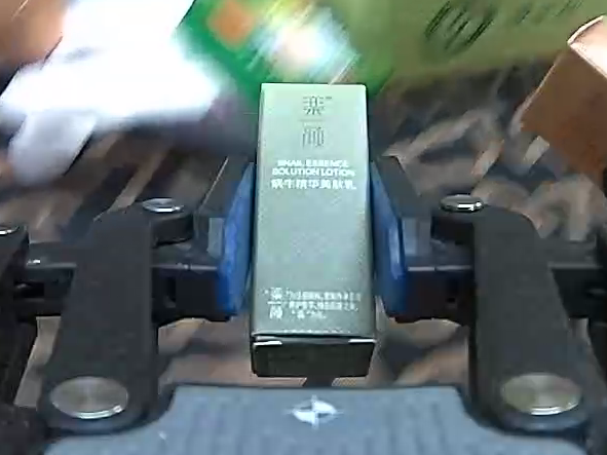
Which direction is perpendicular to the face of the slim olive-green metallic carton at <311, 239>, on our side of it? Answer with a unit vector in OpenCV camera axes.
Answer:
[-0.05, -0.51, -0.86]
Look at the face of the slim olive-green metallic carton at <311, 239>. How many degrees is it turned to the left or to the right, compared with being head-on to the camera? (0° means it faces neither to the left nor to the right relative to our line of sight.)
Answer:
3 degrees to the left
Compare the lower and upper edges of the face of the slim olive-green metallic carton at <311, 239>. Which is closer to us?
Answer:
The lower edge
